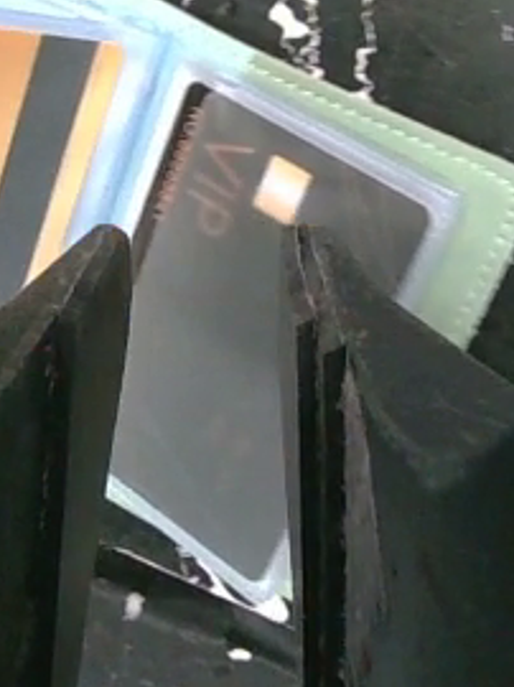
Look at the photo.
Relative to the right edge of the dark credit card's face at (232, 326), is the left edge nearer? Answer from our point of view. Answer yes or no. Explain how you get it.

Normal (right, down, forward): (-0.35, 0.34, -0.87)
Result: No.

